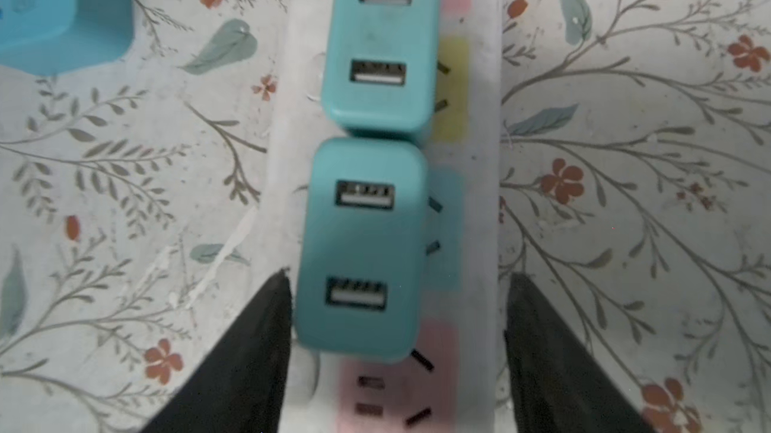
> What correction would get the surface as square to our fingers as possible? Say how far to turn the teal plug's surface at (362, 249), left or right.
turn it 4° right
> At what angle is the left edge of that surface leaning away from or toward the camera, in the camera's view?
7° away from the camera
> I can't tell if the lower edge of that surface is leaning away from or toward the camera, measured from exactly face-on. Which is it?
away from the camera
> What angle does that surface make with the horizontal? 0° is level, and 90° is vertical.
2°
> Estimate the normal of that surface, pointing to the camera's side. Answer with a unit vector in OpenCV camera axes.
(-0.07, 0.09, -0.99)
